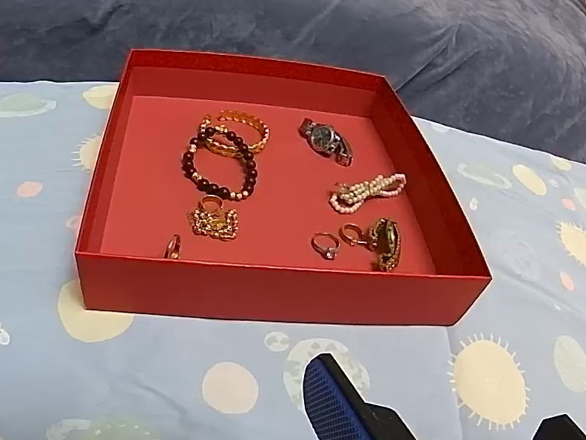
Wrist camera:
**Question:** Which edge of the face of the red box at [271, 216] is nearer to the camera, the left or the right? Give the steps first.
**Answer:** Normal (right, down, forward): [0.23, -0.69, -0.68]
Result: left

